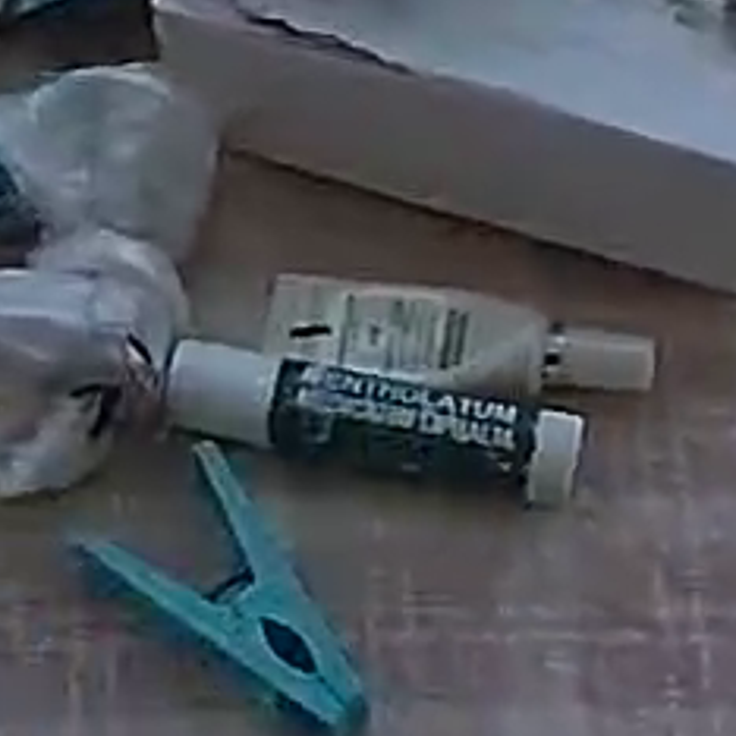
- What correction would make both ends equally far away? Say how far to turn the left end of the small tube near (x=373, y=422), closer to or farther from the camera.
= turn it closer to the camera by 5 deg
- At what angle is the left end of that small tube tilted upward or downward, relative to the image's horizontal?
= up by 11 deg
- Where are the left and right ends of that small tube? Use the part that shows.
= (x=166, y=381) and (x=580, y=462)
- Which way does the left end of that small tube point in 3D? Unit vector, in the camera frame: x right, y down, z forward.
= [-0.98, -0.19, 0.10]
